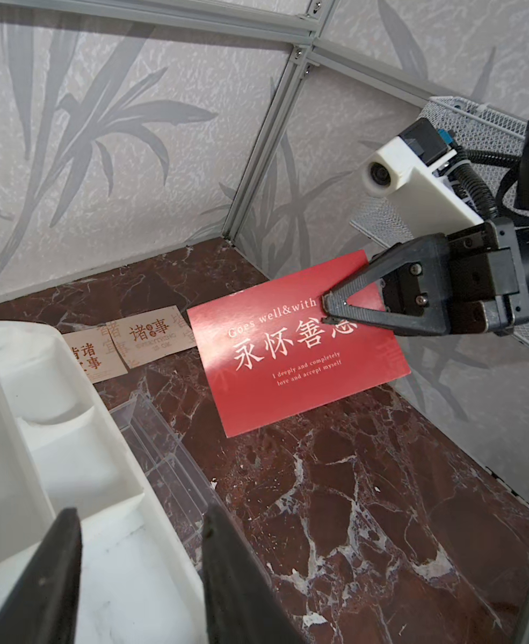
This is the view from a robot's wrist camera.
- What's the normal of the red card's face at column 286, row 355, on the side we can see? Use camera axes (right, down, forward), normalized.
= (0.29, -0.09, -0.95)
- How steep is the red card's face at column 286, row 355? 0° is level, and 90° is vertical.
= 41°
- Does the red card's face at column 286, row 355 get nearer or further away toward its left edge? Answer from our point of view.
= nearer
